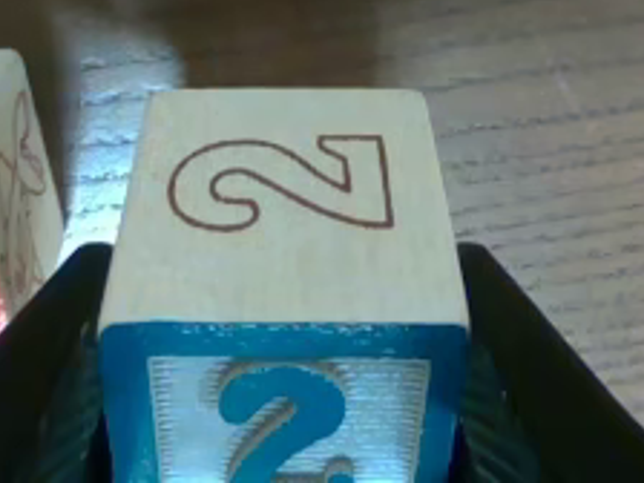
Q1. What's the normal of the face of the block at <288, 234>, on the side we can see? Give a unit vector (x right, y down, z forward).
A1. (0.00, -0.71, -0.71)

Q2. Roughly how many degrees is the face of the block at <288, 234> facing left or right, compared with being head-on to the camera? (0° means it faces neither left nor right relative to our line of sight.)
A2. left by 1°

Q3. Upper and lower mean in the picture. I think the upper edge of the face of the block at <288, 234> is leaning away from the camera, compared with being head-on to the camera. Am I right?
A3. yes

